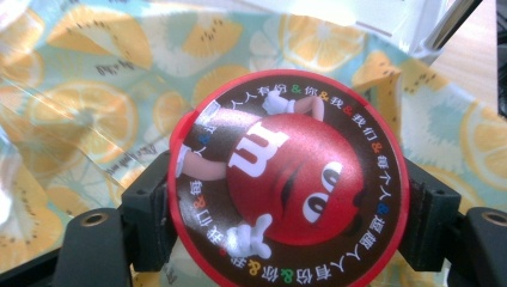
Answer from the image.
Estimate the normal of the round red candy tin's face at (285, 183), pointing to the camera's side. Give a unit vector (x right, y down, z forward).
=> (0.01, -0.24, -0.97)
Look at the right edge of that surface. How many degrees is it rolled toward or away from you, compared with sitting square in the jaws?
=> 0°
